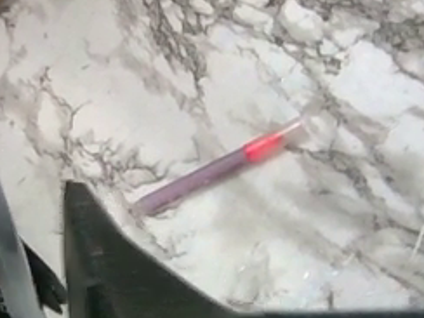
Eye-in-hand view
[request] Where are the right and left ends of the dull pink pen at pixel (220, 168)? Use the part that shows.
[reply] (306, 126) and (137, 209)
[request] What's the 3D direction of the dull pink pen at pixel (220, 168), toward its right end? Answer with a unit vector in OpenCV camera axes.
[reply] x=0.88, y=-0.46, z=-0.07
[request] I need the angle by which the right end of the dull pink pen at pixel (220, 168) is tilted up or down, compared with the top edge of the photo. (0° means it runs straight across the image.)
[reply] up by 26 deg
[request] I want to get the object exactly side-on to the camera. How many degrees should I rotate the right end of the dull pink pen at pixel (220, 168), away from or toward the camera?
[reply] turn it away from the camera by 4 deg
